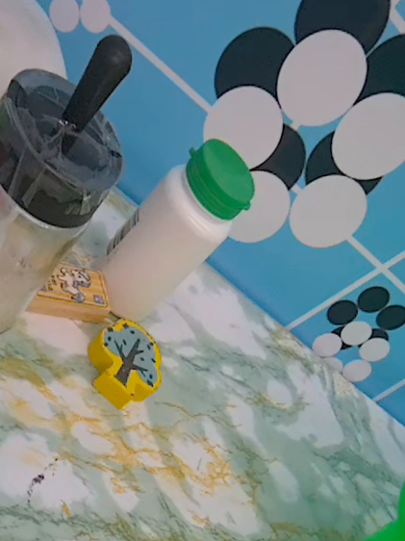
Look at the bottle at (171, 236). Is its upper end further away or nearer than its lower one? Nearer.
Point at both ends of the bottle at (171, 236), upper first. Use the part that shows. (240, 155) and (110, 308)
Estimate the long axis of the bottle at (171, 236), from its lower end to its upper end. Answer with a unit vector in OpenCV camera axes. [0.65, -0.63, -0.43]
